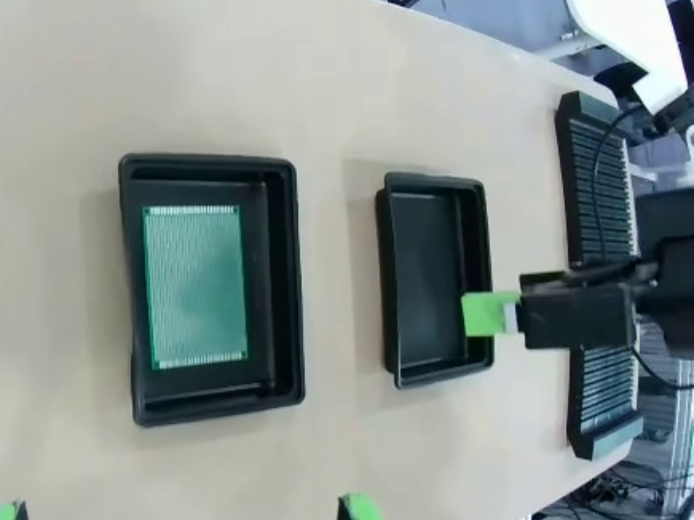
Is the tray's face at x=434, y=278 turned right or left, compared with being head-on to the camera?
Right.
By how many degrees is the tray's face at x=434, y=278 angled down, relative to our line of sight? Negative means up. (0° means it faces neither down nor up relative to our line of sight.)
-2
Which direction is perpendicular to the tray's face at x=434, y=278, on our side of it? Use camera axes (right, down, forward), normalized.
x=0.61, y=-0.05, z=-0.79
